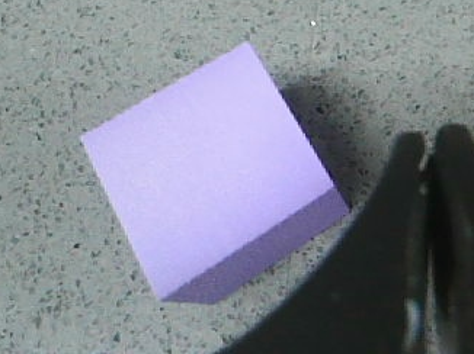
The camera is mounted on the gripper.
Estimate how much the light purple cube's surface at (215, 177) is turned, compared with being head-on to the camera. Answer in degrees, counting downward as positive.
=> -10
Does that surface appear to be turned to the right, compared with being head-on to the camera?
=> No
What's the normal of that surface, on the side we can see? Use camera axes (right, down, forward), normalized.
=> x=-0.22, y=-0.16, z=-0.96
